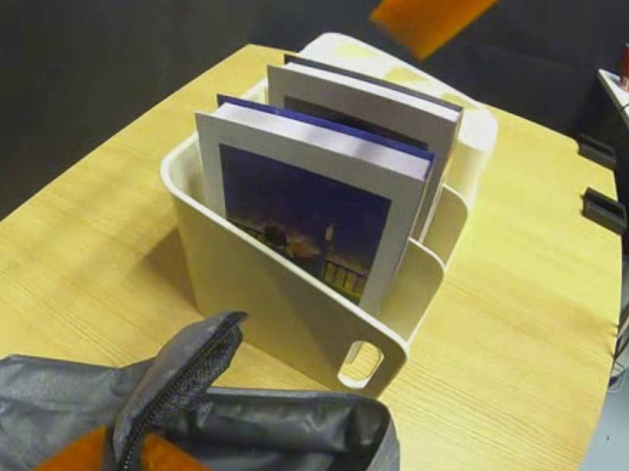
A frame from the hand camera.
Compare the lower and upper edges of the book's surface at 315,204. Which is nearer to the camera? upper
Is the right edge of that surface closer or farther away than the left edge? closer
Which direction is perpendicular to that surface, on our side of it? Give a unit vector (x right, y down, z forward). [-0.43, 0.59, -0.68]
